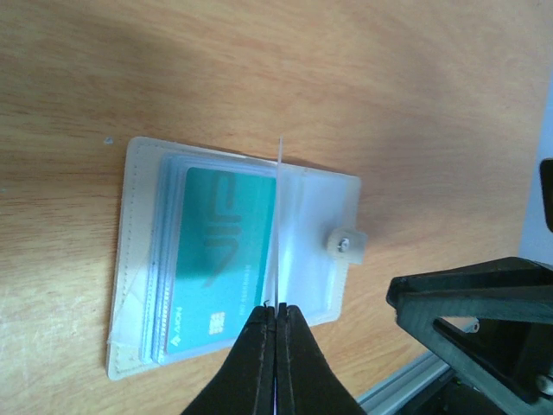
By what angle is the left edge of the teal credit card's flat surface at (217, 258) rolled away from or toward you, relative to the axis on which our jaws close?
40° toward
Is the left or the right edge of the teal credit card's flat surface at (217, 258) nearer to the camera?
Left
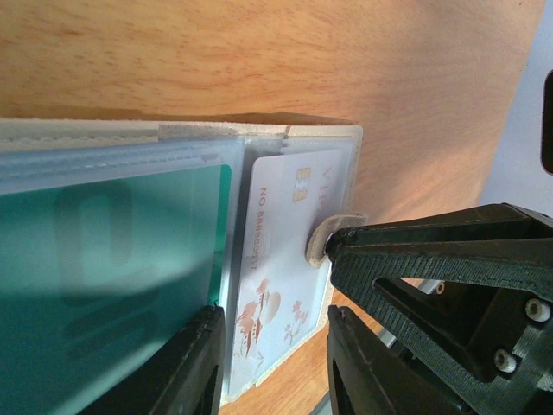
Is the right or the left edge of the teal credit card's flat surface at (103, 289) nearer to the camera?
Left
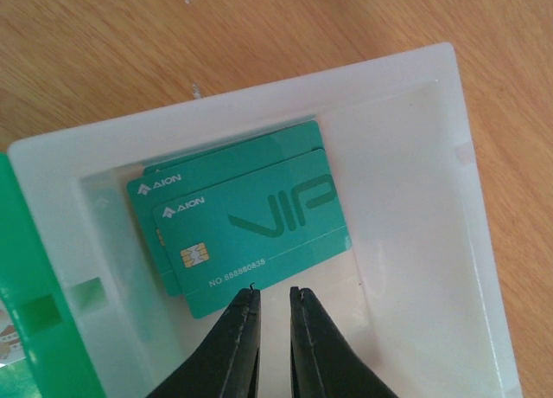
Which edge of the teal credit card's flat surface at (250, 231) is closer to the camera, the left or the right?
Left
